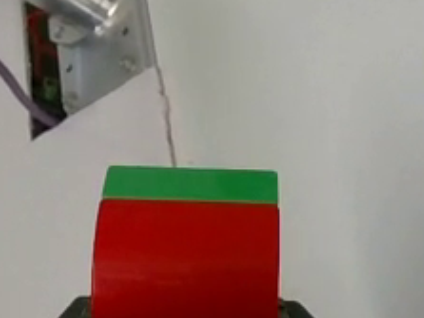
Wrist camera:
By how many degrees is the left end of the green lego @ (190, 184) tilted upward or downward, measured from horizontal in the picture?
2° upward

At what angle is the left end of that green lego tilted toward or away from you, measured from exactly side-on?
2° away from me

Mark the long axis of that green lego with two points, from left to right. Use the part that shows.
(103, 182) and (277, 187)

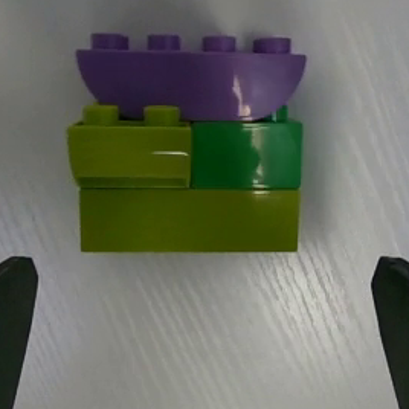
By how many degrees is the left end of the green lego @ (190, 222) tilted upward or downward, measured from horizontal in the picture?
1° downward

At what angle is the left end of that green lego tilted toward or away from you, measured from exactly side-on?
2° toward me

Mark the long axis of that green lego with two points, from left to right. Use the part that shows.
(79, 223) and (300, 220)

